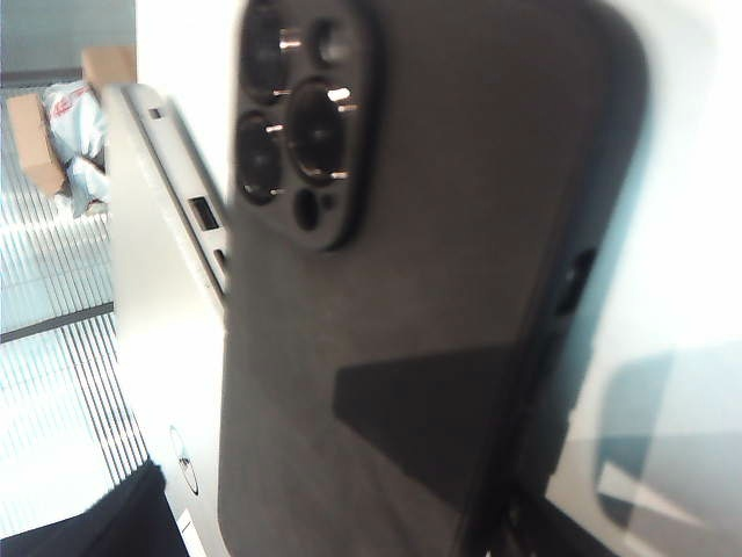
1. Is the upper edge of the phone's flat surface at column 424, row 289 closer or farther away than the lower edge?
Closer
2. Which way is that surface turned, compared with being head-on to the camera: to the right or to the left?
To the left
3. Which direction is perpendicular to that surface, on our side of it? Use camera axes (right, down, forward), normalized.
x=-0.74, y=0.20, z=-0.64
